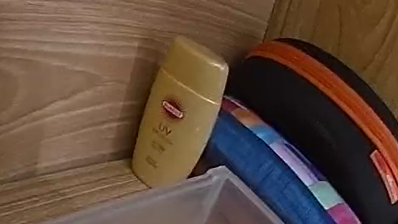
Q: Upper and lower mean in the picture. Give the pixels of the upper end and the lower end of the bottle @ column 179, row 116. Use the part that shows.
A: column 199, row 43 and column 155, row 189
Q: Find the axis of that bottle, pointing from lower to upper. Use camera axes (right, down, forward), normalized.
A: x=0.35, y=-0.88, z=-0.32
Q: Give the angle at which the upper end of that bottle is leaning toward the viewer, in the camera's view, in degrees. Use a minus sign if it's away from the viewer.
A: 20
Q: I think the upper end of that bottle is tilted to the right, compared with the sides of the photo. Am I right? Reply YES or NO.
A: YES
